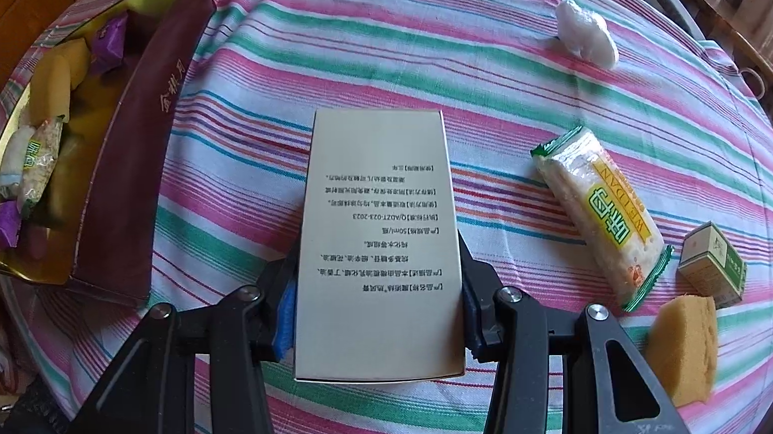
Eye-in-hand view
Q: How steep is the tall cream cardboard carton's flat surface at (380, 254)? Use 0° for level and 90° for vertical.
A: 3 degrees
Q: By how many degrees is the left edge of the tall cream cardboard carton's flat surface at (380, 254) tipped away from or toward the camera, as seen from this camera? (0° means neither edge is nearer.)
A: 2 degrees away from the camera
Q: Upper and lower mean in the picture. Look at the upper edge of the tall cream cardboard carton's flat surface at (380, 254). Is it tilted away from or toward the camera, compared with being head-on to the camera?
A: away from the camera
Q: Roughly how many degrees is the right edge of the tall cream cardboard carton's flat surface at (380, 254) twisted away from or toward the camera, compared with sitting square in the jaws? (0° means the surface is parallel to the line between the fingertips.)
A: 2 degrees toward the camera
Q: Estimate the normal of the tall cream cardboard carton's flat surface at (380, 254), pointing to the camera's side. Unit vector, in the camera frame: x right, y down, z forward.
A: x=-0.01, y=-0.30, z=-0.95
